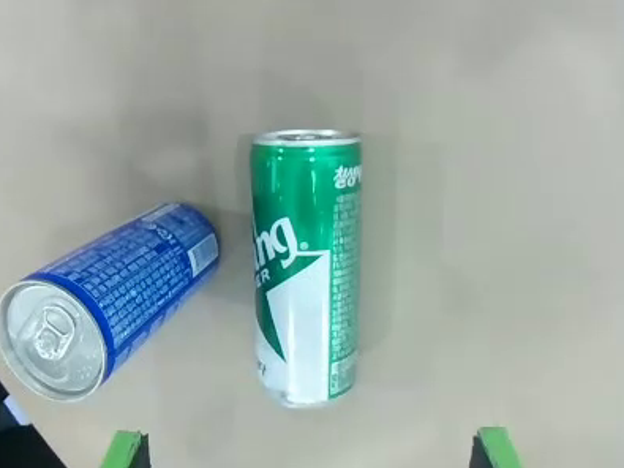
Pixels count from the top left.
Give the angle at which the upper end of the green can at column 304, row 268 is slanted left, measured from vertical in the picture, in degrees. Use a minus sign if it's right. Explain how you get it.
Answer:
Ends: upper column 309, row 130; lower column 298, row 405
Result: -2
